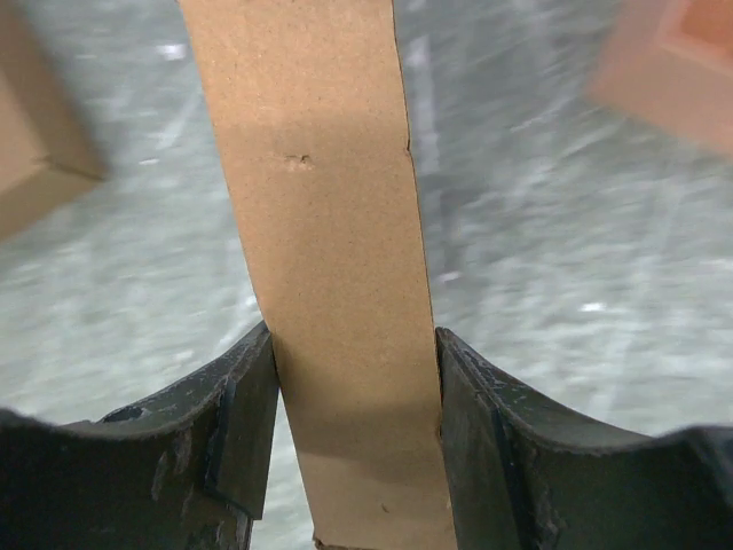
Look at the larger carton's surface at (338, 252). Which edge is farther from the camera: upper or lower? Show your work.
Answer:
Normal (right, down, forward): (-0.06, 0.32, -0.94)
Result: lower
